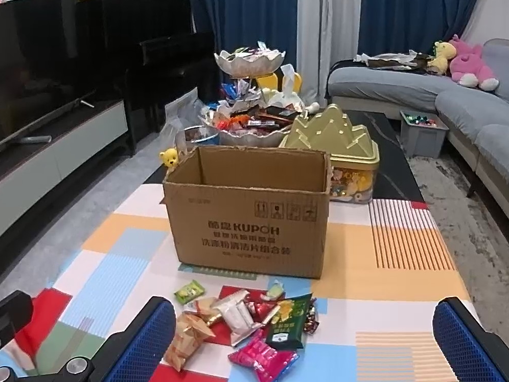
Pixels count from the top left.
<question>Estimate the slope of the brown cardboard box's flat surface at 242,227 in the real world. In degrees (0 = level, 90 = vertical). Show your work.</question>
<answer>Normal (right, down, forward): (-0.23, 0.49, -0.84)
Up: (-0.06, -0.87, -0.50)
Result: 90 degrees</answer>
